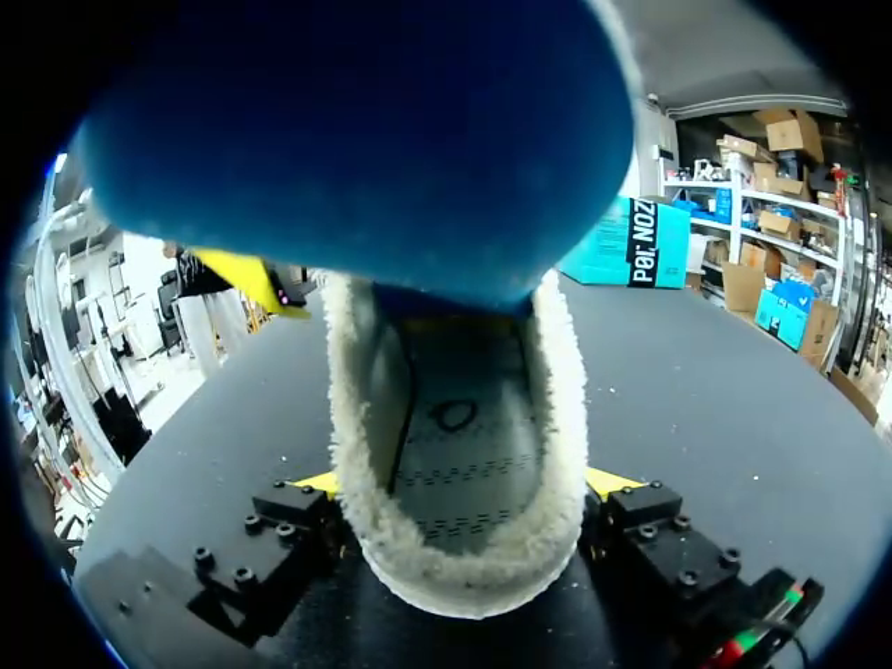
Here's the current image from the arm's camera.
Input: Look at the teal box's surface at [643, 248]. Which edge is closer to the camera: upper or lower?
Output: Upper.
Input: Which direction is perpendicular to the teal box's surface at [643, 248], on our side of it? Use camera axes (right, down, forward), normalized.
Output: x=-0.01, y=0.40, z=-0.92
